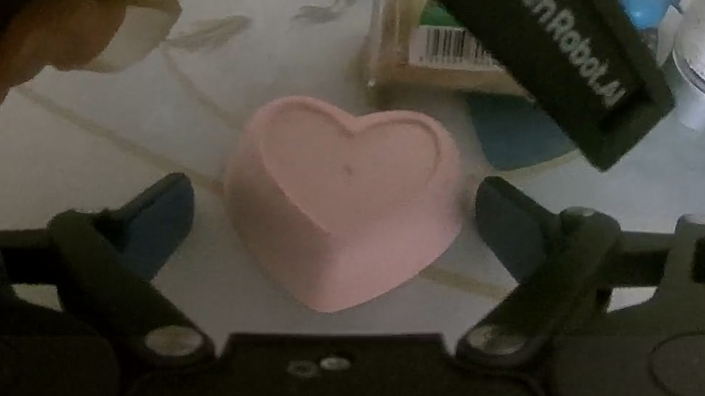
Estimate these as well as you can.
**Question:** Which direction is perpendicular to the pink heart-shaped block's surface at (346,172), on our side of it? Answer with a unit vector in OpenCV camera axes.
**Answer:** x=0.14, y=-0.53, z=-0.83

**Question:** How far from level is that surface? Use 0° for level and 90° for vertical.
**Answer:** 7°

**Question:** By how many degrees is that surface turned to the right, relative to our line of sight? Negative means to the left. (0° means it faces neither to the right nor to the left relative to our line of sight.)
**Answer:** 9

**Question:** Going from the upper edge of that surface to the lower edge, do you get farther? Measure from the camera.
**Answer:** no

